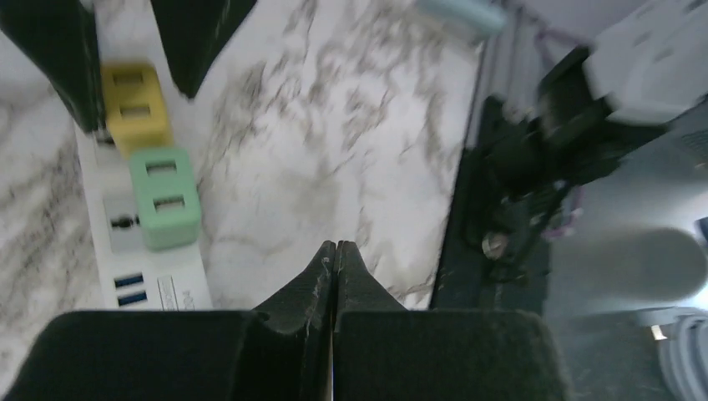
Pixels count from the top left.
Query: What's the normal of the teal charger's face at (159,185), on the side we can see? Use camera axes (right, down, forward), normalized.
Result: x=0.41, y=-0.33, z=-0.85
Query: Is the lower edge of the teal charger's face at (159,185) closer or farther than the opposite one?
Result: Closer.
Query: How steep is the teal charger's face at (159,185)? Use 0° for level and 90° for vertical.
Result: 1°.
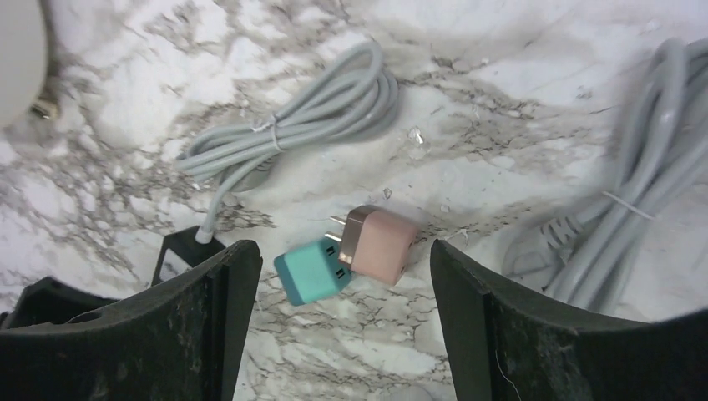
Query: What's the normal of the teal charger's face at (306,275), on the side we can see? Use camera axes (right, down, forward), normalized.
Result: x=-0.37, y=0.14, z=-0.92
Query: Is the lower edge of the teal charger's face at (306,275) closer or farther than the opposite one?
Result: Farther.
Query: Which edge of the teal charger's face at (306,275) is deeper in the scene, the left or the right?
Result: The left edge.
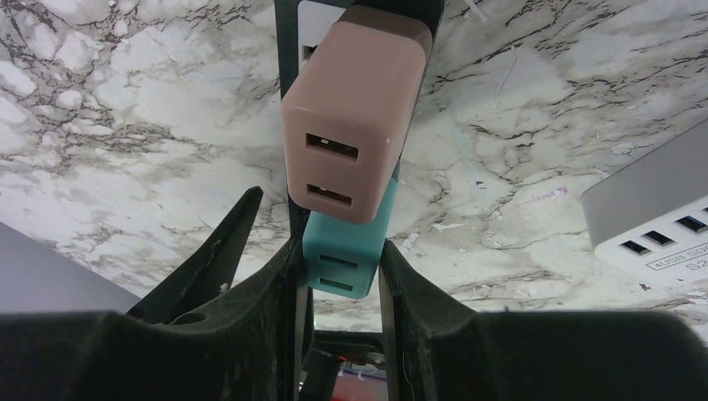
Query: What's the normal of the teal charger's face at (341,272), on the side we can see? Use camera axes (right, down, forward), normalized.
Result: x=-0.19, y=0.61, z=-0.77
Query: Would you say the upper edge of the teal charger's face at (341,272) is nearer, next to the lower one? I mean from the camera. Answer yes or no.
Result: Yes.
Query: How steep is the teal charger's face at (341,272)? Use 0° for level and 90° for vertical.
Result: 14°.
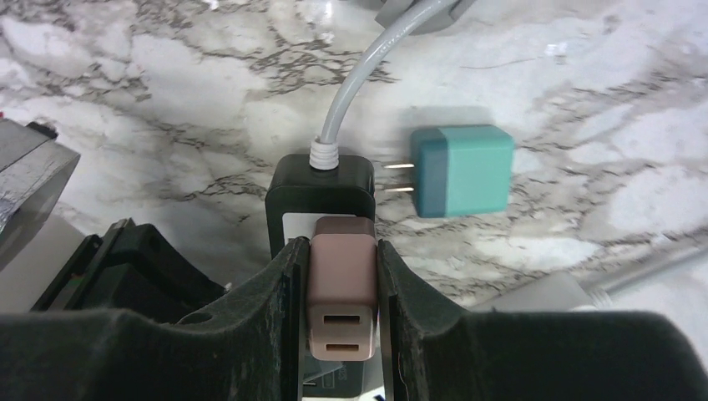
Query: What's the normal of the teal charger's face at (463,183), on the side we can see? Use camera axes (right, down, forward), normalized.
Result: x=0.04, y=0.42, z=-0.91
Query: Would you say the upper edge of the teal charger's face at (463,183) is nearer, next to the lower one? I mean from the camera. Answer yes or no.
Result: Yes.
